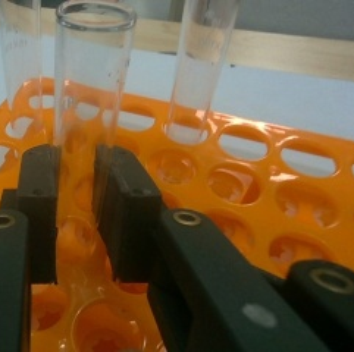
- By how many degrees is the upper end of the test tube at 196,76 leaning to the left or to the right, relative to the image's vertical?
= Right by 12 degrees.
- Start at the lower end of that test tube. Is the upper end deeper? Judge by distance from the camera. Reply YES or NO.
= NO
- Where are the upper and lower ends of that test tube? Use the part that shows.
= 213,0 and 182,142
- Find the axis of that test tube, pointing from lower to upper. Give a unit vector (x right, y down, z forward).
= x=0.12, y=-0.54, z=-0.83
